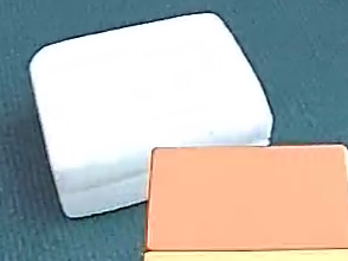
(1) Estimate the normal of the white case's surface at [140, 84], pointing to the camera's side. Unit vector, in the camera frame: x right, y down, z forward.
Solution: (0.01, -0.59, -0.81)
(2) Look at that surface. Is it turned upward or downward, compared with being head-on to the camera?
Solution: up
